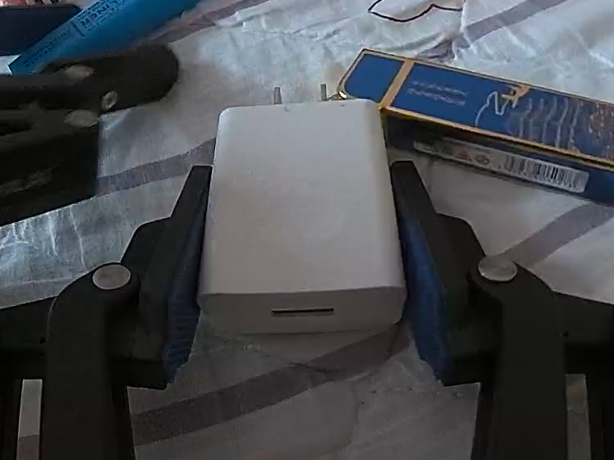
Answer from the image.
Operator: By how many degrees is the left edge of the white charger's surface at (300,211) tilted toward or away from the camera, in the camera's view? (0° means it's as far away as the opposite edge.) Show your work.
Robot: Normal (right, down, forward): x=-0.06, y=-0.48, z=-0.88
Result: 5 deg away from the camera
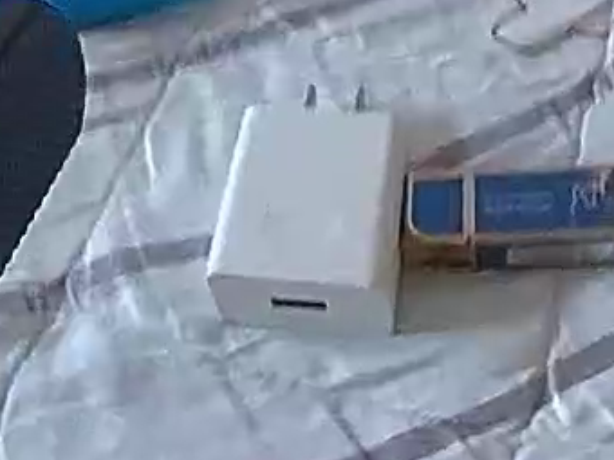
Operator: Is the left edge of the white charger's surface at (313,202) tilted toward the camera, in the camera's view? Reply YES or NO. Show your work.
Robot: Normal (right, down, forward): x=-0.13, y=-0.54, z=-0.83
Result: NO
